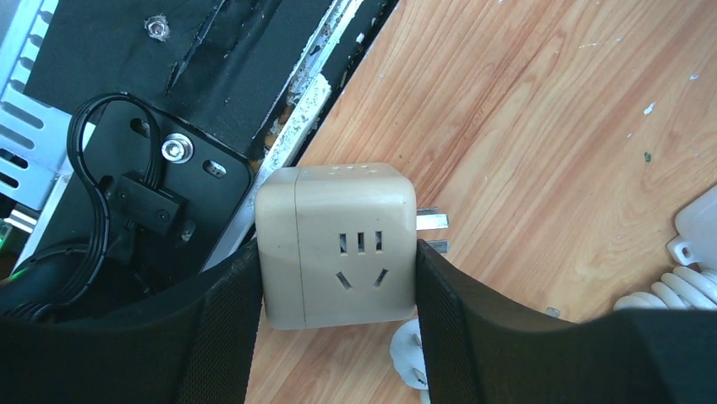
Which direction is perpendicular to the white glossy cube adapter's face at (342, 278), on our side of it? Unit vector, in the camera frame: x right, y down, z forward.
x=0.08, y=0.24, z=-0.97
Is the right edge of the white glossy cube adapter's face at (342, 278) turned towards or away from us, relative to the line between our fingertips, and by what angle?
away from us by 5 degrees
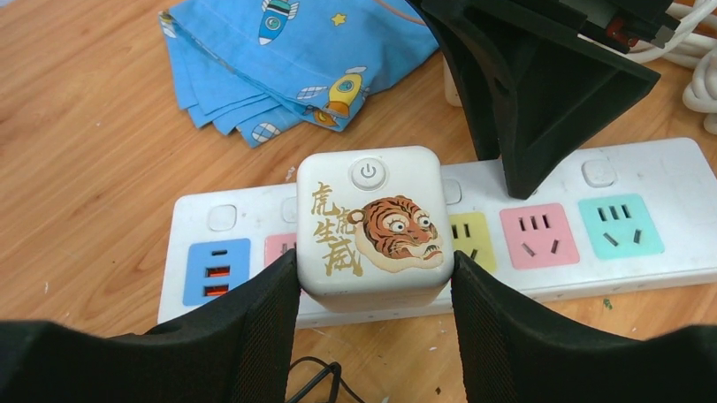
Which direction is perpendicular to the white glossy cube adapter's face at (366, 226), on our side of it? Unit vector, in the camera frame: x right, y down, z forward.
x=-0.03, y=-0.40, z=-0.91
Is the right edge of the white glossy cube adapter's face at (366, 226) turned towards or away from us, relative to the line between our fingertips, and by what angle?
away from us by 1 degree
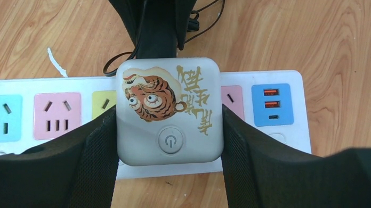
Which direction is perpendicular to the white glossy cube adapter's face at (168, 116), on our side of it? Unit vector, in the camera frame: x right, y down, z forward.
x=0.06, y=-0.05, z=-1.00
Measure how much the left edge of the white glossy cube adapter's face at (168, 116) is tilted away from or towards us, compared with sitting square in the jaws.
towards us by 3 degrees
